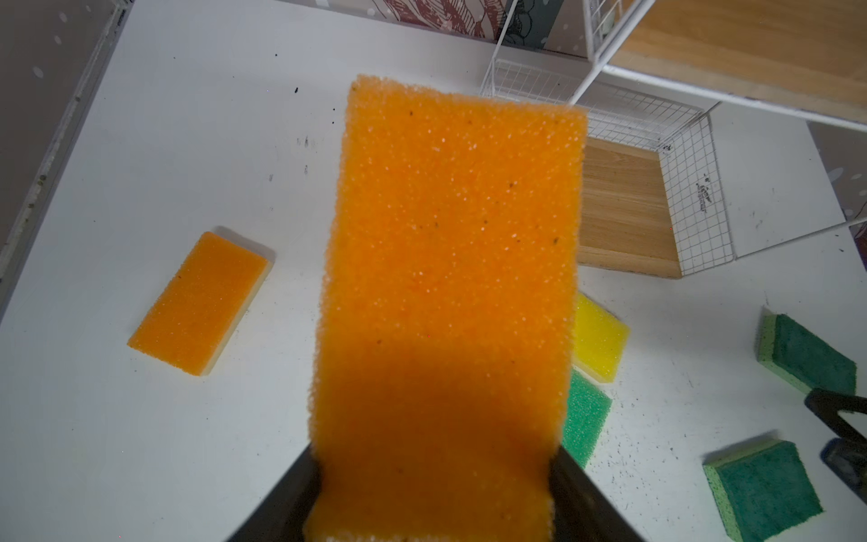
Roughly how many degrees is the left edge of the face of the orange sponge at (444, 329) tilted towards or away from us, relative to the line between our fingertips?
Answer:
1 degree towards
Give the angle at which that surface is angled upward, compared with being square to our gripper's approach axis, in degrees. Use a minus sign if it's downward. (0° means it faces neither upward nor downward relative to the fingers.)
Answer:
30
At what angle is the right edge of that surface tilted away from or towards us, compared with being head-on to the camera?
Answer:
4 degrees away
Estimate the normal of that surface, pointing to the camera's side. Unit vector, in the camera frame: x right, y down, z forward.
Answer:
x=0.03, y=-0.04, z=-1.00
